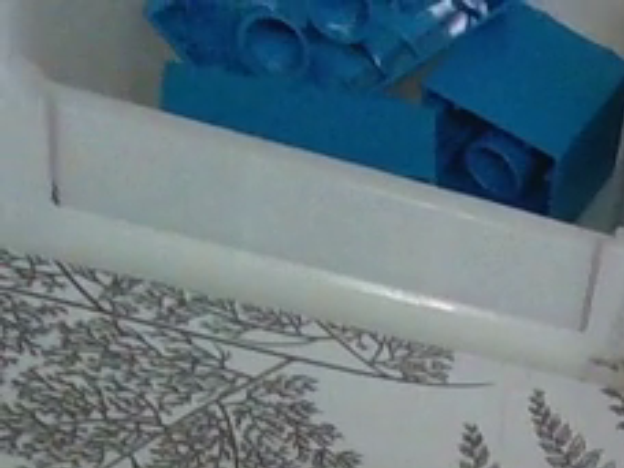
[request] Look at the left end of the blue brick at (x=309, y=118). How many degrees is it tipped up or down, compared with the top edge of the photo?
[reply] Up by 13°.
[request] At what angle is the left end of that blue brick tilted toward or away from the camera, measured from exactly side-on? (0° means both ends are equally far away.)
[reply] Away by 11°.
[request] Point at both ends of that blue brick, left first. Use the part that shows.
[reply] (x=162, y=83) and (x=440, y=148)
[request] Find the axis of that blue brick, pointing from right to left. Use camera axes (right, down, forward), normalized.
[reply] (-0.97, -0.12, 0.19)
